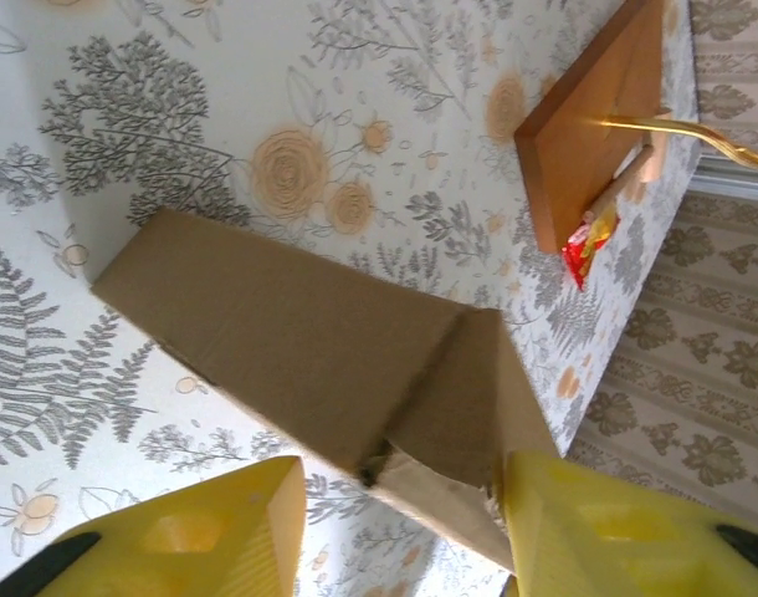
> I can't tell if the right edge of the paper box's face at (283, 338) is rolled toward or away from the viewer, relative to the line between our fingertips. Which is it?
Toward the viewer.
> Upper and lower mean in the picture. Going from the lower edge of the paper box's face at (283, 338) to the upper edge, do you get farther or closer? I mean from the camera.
Farther.
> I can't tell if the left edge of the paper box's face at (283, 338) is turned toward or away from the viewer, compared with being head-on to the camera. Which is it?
Away from the viewer.
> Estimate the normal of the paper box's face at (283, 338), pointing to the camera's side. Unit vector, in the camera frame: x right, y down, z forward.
[-0.44, -0.52, -0.73]
